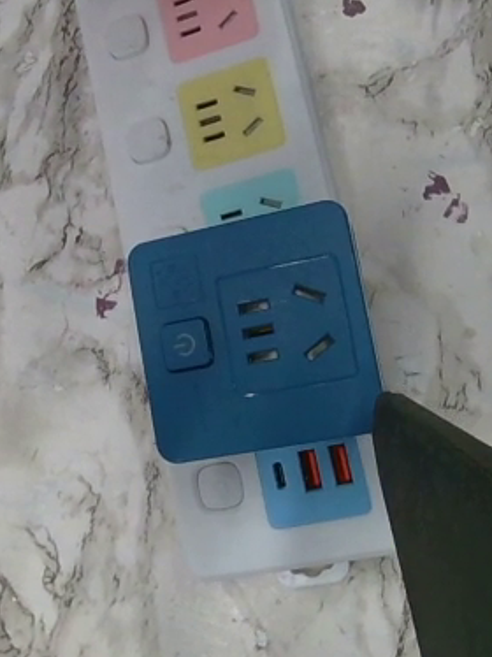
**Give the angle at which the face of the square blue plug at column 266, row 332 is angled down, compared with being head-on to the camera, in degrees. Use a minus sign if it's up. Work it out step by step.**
Normal (right, down, forward): [-0.18, -0.07, -0.98]
Result: -3

